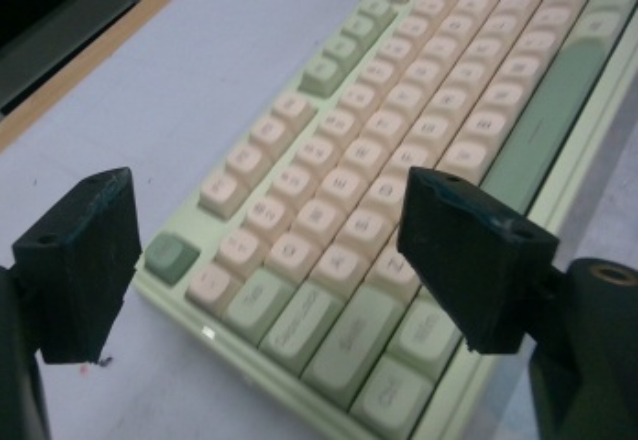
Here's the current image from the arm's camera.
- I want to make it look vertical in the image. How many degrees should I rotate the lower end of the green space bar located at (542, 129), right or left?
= Turn it 31° right
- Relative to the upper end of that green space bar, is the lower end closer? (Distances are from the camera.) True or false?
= True
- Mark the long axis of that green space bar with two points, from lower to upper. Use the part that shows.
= (498, 203) and (595, 40)
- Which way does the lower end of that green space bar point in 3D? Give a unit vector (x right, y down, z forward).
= (-0.55, 0.73, -0.40)
